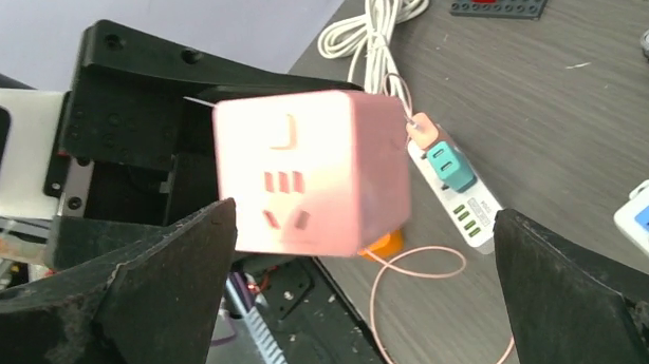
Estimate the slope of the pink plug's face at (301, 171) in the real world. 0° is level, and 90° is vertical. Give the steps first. Normal (right, down, forward): (-0.47, 0.13, -0.88)
Up: (-0.62, -0.35, -0.71)
Result: 31 degrees
